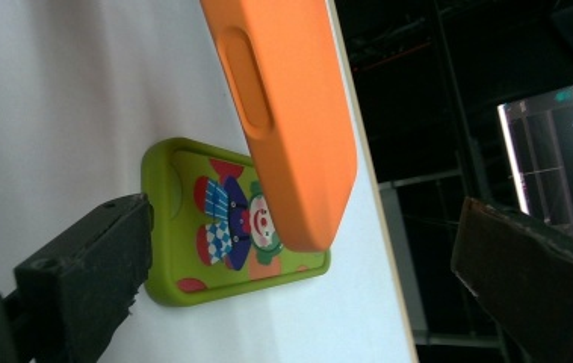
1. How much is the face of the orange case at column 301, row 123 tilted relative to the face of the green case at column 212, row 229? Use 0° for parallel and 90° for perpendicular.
7 degrees.
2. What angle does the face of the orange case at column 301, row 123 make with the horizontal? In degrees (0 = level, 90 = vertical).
8 degrees.
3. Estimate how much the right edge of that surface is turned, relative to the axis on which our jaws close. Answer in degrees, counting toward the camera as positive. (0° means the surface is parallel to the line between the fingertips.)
-61
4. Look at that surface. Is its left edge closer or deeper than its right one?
Closer.
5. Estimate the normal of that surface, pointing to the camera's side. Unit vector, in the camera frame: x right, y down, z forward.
x=0.90, y=-0.12, z=-0.42
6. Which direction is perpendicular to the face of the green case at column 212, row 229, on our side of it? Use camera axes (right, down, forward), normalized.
x=0.85, y=-0.19, z=-0.50
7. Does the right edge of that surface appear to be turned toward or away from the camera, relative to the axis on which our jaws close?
Away from the camera.
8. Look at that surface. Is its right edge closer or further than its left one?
Further.
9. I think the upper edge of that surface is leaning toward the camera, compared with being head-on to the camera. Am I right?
No.
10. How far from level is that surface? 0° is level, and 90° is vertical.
1 degree.
